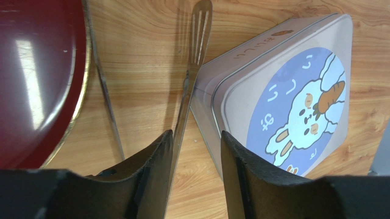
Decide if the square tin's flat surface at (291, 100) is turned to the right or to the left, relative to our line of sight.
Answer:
Right
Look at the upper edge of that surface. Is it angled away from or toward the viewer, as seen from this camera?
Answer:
Toward
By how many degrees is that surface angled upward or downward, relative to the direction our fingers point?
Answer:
30 deg up
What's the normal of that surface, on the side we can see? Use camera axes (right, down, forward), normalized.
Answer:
x=0.46, y=0.30, z=-0.83
